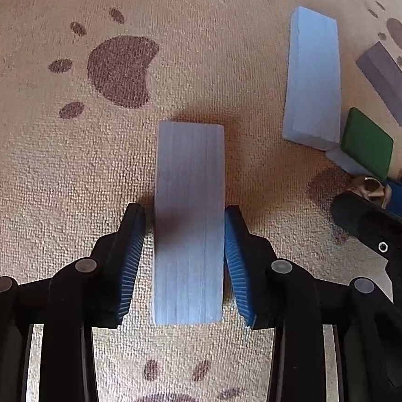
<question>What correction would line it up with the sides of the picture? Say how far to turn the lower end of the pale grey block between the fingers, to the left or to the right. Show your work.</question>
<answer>Ends: lower [188, 325]; upper [189, 122]
Result: 0°.</answer>
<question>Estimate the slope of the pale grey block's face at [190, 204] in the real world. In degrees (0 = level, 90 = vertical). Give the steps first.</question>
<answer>Normal (right, down, forward): [0.22, -0.04, -0.97]
Up: [0.20, -0.05, -0.98]
Result: 1°.</answer>
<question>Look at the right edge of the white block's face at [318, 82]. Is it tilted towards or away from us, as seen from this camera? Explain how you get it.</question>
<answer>Normal (right, down, forward): [0.16, -0.05, -0.99]
Result: Away from us.</answer>
